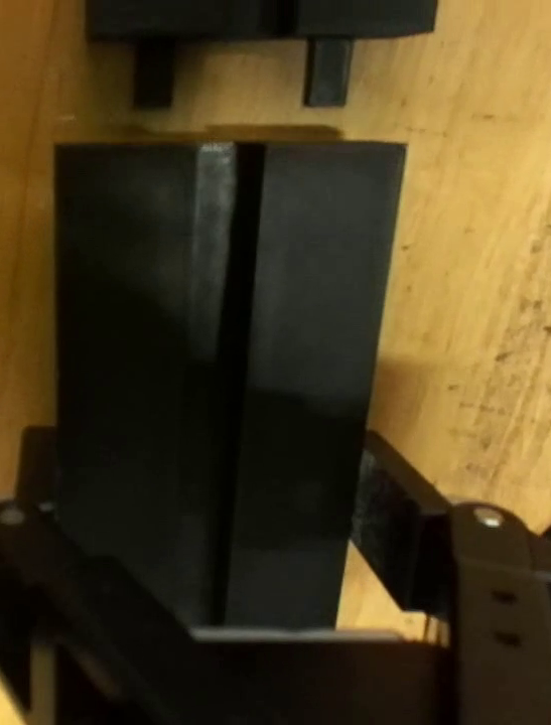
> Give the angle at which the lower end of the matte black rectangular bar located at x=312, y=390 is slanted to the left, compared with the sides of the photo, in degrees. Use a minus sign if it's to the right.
8
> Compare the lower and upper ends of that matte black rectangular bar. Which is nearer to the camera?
Upper.
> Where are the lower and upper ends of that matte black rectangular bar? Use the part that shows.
x=279, y=636 and x=345, y=142
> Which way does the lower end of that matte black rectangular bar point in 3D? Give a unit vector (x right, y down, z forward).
[-0.10, 0.95, 0.29]
